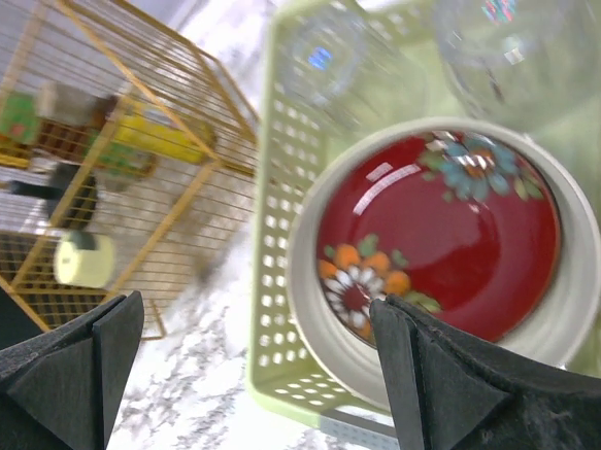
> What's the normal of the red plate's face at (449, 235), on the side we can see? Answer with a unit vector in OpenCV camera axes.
(-0.52, -0.13, -0.85)
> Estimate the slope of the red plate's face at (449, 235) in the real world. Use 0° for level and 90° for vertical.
4 deg
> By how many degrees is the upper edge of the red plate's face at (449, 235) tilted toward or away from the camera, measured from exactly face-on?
6 deg away from the camera
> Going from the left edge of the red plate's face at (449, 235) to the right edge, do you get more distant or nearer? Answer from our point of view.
nearer
